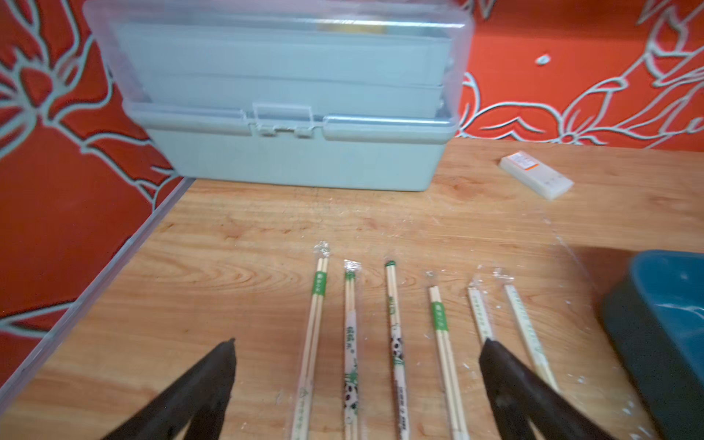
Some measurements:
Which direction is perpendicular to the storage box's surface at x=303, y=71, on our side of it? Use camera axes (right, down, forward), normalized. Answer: (-0.06, 0.56, -0.83)
